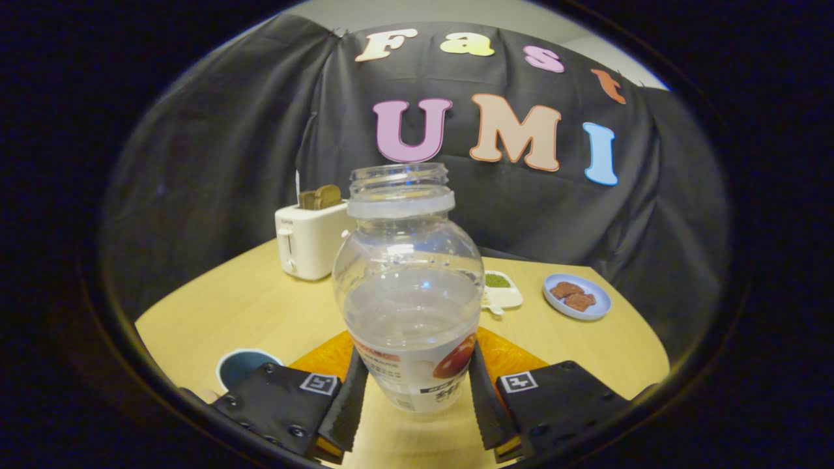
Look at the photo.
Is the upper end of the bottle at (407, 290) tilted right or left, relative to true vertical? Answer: Left.
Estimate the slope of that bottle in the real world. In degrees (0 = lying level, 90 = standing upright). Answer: 69°.
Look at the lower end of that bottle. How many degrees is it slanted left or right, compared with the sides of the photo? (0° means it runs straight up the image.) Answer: 7° right.
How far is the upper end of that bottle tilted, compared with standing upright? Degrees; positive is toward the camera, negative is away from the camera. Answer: -20
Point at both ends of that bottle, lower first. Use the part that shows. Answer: (425, 412) and (395, 164)
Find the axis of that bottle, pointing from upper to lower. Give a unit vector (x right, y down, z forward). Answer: [0.08, 1.00, 0.00]
